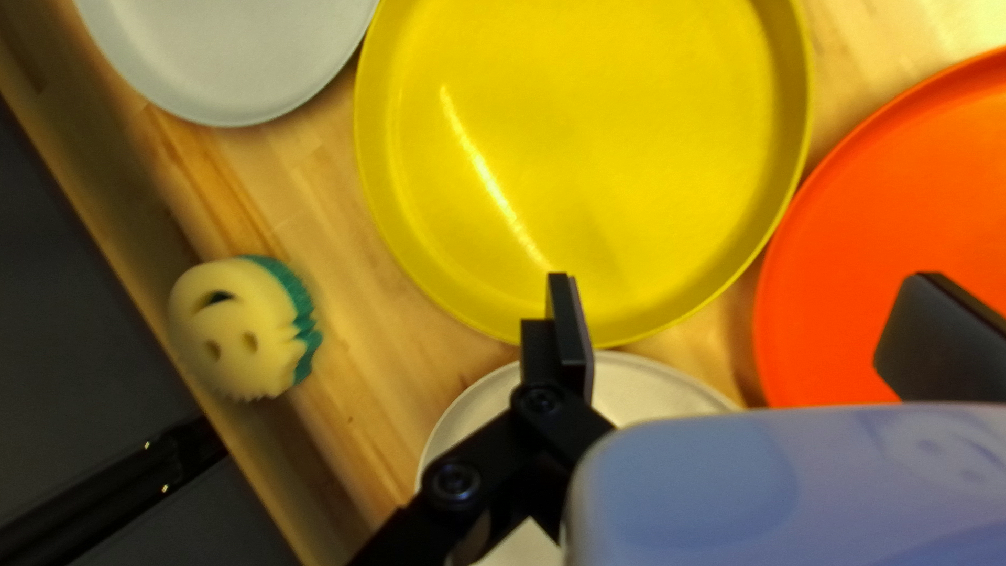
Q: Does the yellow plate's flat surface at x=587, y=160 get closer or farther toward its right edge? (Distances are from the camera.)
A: closer
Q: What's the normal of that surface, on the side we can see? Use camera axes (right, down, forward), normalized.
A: x=-0.28, y=0.20, z=-0.94
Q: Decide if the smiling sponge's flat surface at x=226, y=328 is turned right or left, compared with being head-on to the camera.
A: left
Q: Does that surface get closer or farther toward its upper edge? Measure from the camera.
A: closer
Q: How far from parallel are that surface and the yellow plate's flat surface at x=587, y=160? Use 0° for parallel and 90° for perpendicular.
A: 2°
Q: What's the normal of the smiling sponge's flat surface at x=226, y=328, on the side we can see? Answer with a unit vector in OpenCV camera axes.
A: x=-0.27, y=0.22, z=-0.94
